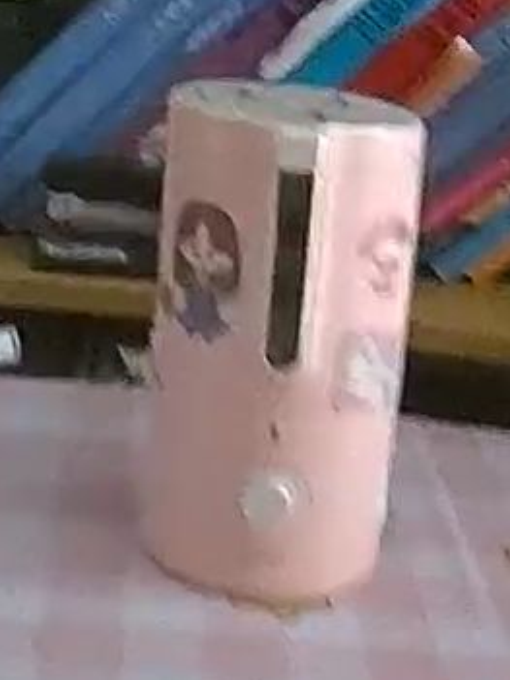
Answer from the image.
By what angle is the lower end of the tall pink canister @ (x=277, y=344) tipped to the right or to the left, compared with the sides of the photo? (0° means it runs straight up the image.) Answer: 5° to the left.
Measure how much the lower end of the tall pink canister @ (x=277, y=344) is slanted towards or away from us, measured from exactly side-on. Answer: 19° away from us.
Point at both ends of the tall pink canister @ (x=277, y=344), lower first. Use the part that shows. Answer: (x=249, y=602) and (x=296, y=87)
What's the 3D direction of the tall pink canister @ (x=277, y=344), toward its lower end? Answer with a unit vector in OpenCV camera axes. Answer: x=-0.10, y=0.94, z=0.32
